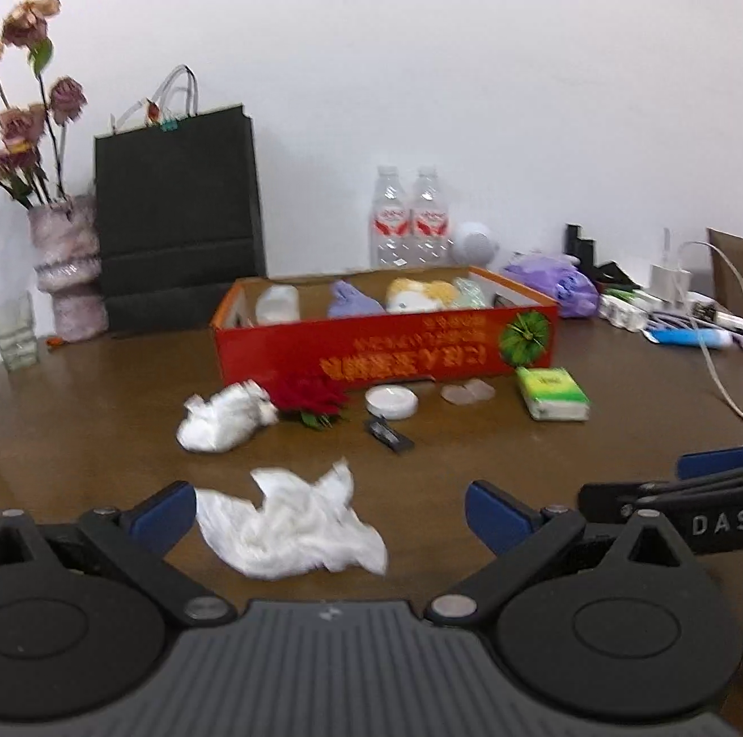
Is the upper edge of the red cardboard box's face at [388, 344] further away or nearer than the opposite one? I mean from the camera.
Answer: Nearer
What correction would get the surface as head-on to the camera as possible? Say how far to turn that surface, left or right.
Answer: Turn it 14 deg left
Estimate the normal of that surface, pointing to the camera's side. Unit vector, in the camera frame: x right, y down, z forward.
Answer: (0.19, 0.41, -0.89)
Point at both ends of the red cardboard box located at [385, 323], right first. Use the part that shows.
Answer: [557, 325] and [211, 328]
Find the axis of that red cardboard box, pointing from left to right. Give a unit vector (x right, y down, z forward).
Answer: (1.00, -0.01, 0.04)
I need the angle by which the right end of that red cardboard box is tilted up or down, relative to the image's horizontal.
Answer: 0 deg
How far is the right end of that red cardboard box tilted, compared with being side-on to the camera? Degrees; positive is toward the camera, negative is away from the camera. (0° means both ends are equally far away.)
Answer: -5
